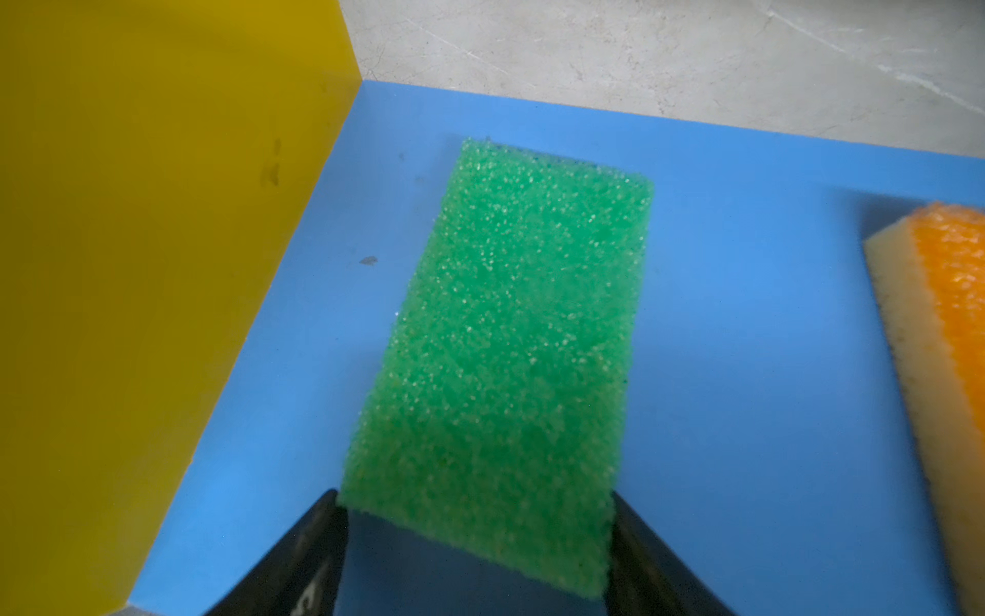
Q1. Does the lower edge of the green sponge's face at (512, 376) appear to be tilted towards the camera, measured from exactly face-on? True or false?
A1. True

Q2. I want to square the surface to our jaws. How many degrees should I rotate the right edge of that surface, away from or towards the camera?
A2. Turn it 4° away from the camera

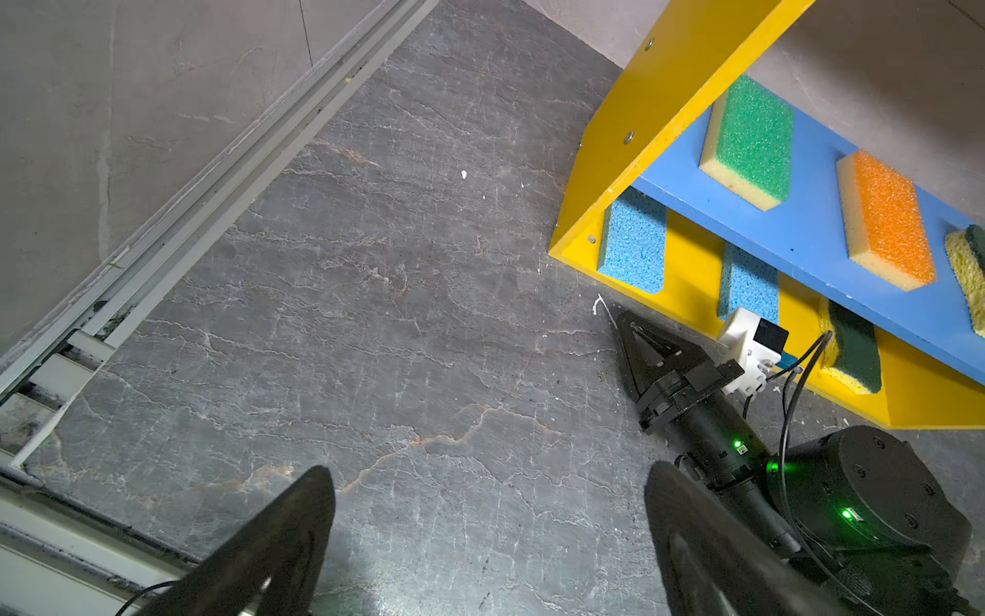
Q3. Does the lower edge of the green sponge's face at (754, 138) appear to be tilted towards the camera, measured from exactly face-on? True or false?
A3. True

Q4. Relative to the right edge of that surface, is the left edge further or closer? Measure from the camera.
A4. Closer

